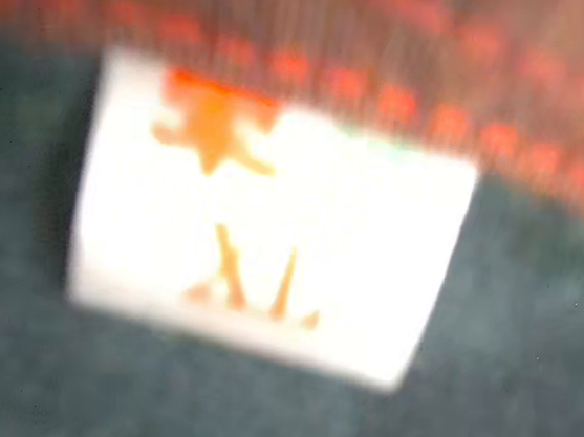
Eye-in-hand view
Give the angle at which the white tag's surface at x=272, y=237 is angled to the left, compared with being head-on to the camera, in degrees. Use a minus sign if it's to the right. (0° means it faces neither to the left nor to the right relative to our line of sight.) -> 4
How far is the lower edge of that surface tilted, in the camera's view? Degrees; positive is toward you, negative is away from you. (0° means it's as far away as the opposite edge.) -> -7
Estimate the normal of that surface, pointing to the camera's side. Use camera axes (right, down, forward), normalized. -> (-0.04, 0.09, -1.00)
